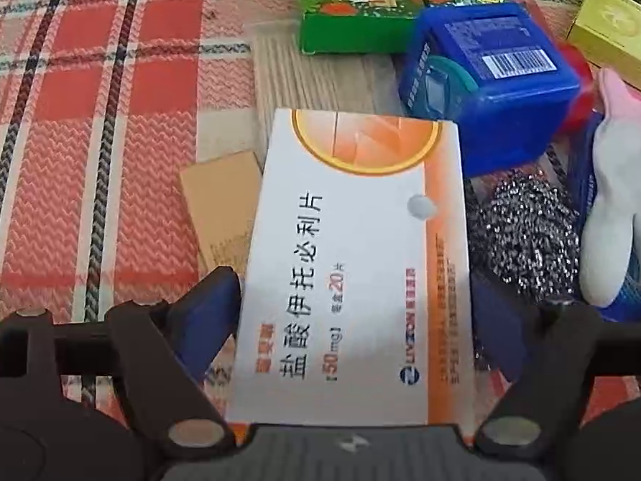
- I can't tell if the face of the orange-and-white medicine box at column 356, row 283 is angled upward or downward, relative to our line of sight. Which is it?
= up
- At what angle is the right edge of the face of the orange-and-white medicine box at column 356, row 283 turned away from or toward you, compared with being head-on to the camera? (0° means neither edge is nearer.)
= away by 6°
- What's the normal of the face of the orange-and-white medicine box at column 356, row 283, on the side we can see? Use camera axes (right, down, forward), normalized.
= [0.04, -0.47, -0.88]
